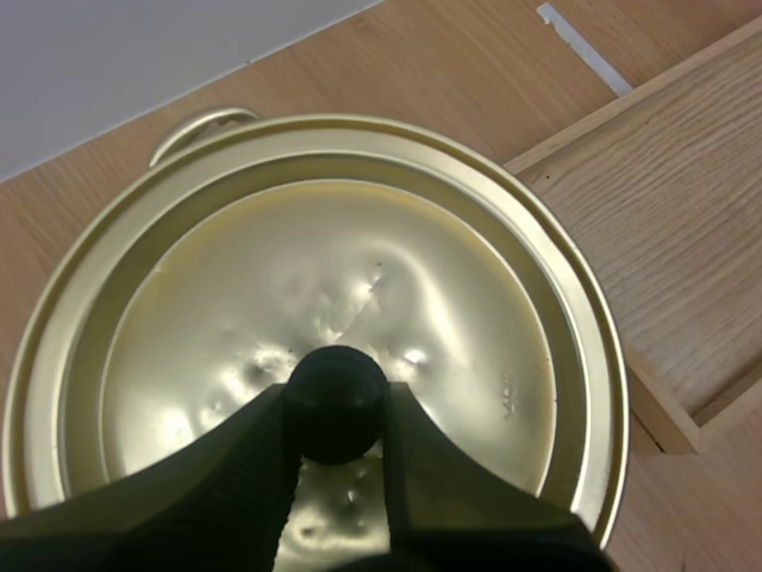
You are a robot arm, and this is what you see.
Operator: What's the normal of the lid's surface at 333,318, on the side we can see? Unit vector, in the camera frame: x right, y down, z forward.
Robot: x=0.05, y=-0.15, z=-0.99
